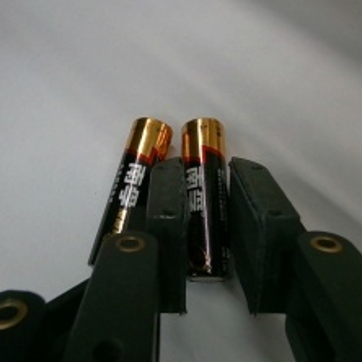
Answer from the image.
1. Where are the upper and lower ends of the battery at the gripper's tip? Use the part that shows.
x=201, y=118 and x=213, y=281
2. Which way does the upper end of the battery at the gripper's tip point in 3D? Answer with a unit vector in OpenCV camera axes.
(-0.04, -0.92, 0.38)
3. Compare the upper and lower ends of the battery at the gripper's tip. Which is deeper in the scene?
The upper end.
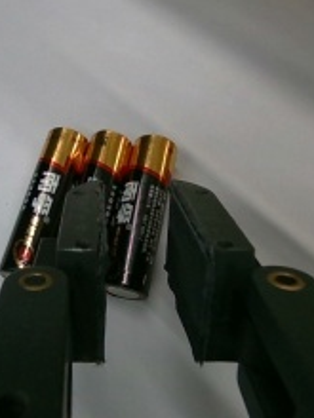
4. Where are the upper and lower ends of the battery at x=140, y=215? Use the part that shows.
x=157, y=135 and x=123, y=297
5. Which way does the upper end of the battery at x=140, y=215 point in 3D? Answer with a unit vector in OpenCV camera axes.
(0.18, -0.92, 0.35)
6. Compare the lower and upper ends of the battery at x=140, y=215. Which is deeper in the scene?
The upper end.
